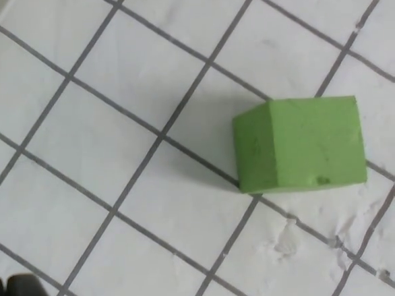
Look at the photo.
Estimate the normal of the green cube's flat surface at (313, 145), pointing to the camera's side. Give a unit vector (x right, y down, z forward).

x=0.34, y=-0.16, z=-0.93

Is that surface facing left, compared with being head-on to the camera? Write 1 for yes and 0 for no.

0

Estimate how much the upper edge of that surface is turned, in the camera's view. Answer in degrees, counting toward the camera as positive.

-11

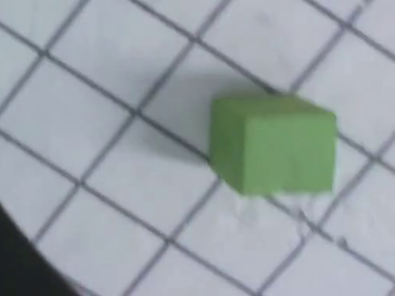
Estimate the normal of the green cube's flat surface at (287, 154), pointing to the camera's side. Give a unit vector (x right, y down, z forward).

x=0.31, y=0.31, z=-0.90

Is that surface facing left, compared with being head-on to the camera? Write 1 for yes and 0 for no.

0

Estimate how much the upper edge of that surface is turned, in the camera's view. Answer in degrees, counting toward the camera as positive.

20

